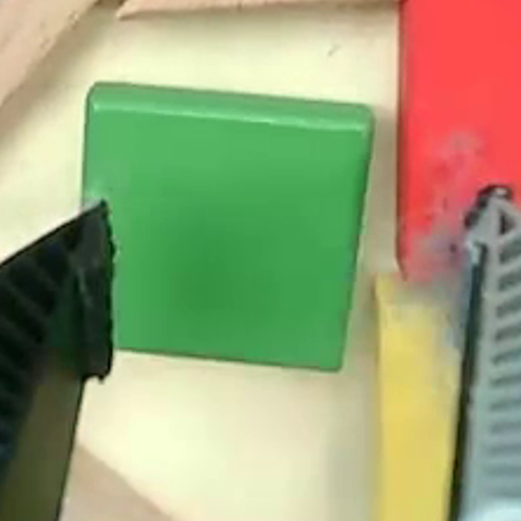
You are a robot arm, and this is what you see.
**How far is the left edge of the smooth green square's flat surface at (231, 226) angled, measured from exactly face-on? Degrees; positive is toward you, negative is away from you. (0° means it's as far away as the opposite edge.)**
-4

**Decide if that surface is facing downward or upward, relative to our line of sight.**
Downward

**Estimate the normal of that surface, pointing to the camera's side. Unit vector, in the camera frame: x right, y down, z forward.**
x=-0.03, y=0.44, z=-0.90

